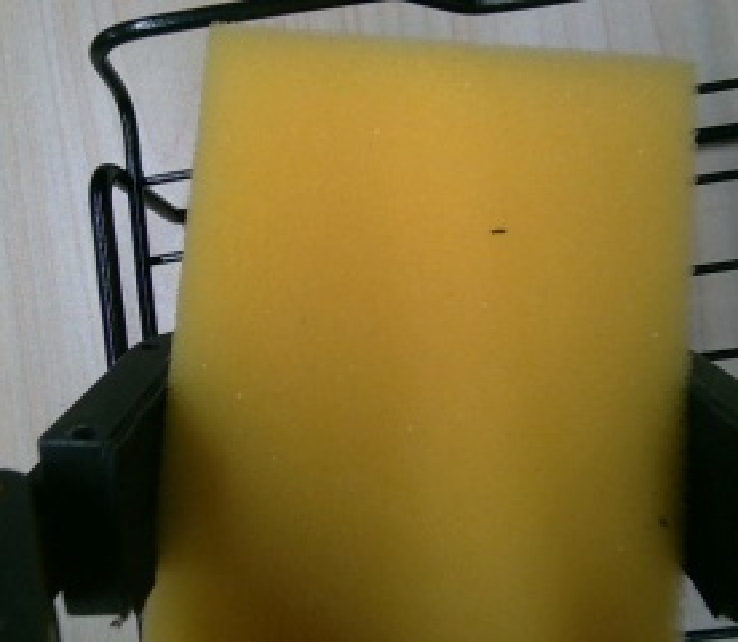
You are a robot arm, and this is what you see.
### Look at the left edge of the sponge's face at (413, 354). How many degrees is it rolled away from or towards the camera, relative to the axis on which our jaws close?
0°.

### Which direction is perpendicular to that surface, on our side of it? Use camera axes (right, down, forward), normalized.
(0.04, -0.01, -1.00)

